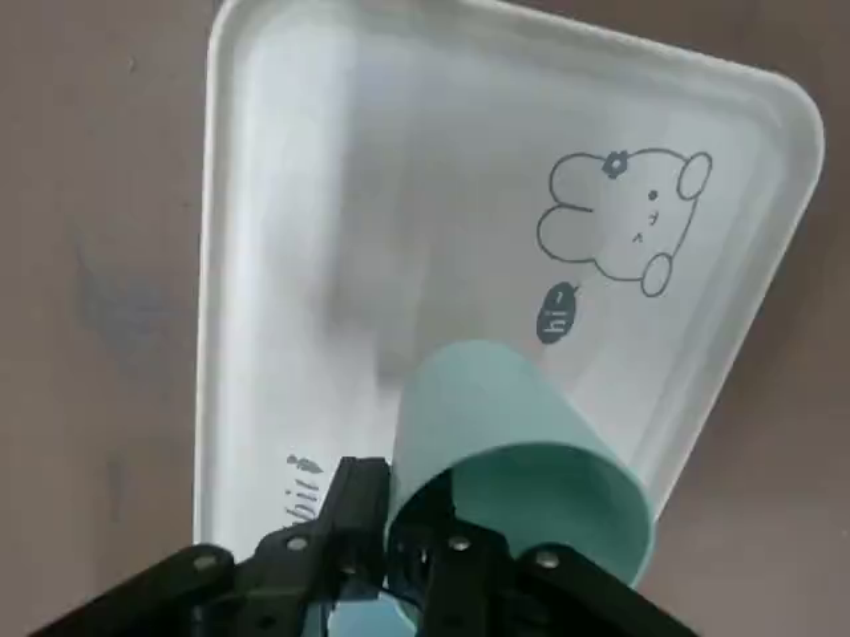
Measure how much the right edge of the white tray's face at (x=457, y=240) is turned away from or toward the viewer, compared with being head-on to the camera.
Away by 9°.
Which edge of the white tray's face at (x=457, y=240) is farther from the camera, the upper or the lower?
Lower.
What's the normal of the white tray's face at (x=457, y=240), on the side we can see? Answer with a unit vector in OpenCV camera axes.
x=0.09, y=0.39, z=-0.92
